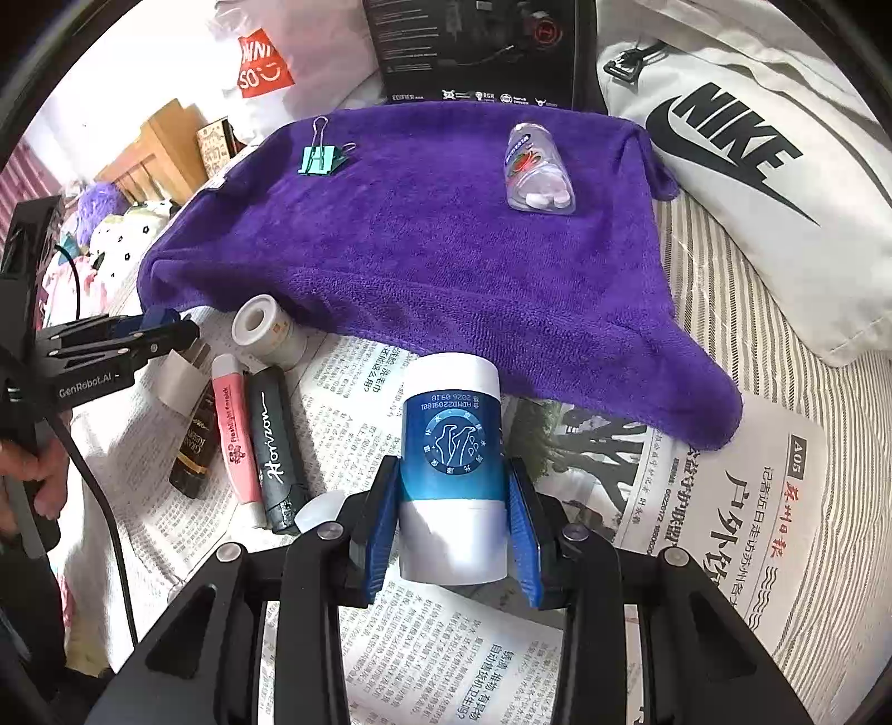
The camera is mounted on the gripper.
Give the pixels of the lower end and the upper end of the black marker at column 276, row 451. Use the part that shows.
column 294, row 534 and column 266, row 366
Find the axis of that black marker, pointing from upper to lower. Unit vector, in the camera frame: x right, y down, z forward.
[0.34, 0.81, -0.48]
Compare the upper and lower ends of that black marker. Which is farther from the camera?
The upper end.
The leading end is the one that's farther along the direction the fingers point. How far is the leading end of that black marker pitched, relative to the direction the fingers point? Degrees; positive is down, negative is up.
-48
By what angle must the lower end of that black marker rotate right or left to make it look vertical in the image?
Turn it 9 degrees left.
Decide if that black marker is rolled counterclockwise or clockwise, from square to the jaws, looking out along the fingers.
Counterclockwise.
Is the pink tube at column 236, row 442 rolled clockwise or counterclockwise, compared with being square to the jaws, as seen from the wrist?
Counterclockwise.
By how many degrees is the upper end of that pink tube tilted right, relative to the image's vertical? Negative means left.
-10
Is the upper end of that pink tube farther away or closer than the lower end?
Farther away.
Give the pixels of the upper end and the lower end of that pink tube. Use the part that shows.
column 225, row 354 and column 257, row 528
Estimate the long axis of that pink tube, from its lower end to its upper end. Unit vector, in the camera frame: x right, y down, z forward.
[-0.36, -0.86, 0.37]
